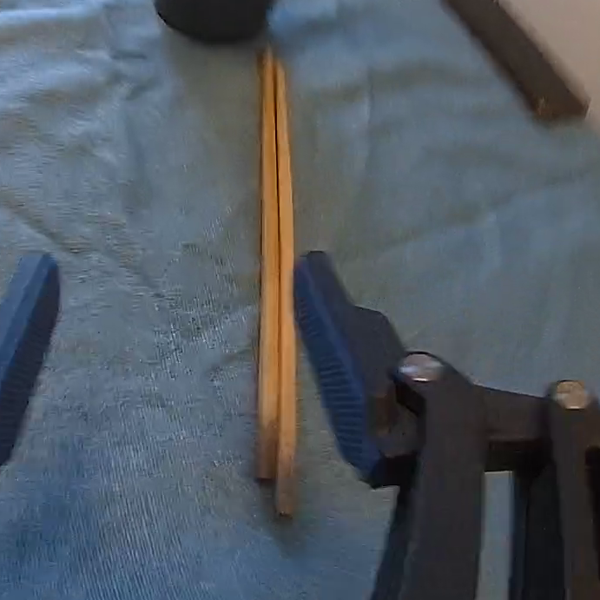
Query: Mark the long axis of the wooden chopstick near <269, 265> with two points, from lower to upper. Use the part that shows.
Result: <264, 480> and <265, 48>
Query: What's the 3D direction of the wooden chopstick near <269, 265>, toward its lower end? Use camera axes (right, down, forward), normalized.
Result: [0.03, 0.91, -0.41]
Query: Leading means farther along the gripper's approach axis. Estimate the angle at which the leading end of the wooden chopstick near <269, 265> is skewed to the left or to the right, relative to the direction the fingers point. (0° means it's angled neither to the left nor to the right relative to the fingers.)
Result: To the right by 7°
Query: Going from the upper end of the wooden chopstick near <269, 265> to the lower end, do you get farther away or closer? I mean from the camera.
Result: Closer
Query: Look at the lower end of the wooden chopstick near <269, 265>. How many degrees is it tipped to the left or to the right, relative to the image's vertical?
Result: 0°
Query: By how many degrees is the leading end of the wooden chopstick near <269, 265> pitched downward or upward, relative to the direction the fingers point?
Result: Upward by 32°
